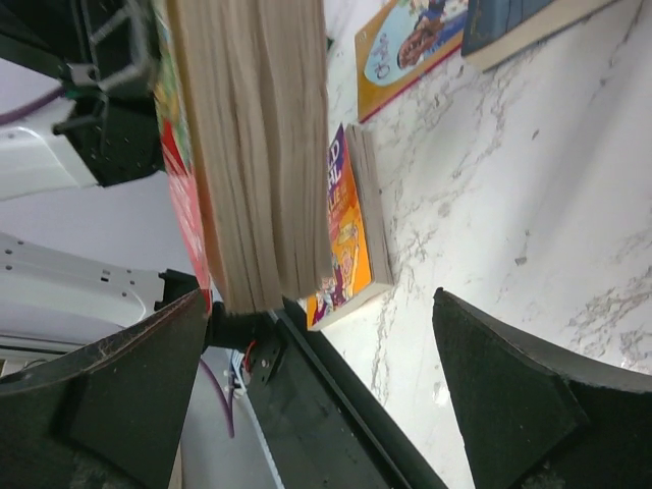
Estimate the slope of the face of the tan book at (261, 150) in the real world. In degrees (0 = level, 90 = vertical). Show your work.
Normal (right, down, forward): x=0.42, y=0.38, z=-0.82
Up: x=-0.83, y=-0.25, z=-0.50
Result: 88°

